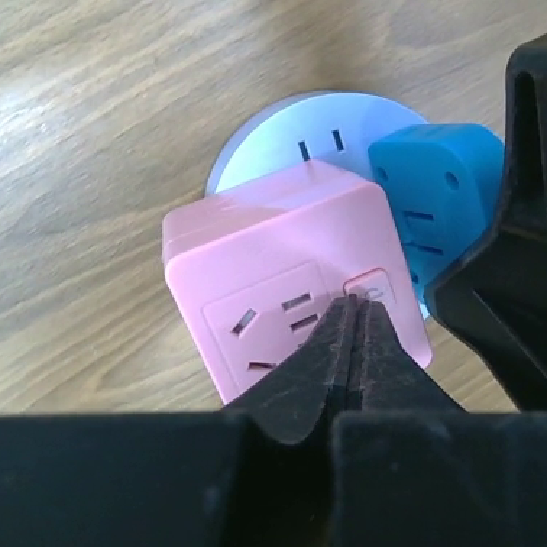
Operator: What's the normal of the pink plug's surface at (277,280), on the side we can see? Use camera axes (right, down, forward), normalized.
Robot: (0.13, 0.23, -0.96)
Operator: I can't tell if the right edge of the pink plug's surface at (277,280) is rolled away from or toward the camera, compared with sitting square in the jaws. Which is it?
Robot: away
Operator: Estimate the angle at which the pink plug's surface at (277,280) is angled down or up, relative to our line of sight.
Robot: down by 14°
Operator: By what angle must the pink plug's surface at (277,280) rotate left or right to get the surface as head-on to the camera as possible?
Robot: turn it left by 8°
